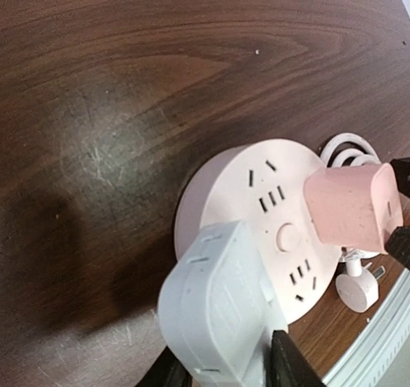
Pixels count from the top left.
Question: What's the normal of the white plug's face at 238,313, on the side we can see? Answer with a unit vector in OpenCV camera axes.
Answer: x=0.80, y=-0.32, z=-0.50

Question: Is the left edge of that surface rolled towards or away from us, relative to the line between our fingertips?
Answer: Towards

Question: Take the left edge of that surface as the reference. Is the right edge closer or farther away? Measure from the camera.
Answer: Farther away

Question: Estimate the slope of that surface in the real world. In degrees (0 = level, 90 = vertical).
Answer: 36°

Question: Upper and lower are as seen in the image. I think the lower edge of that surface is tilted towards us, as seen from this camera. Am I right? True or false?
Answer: True

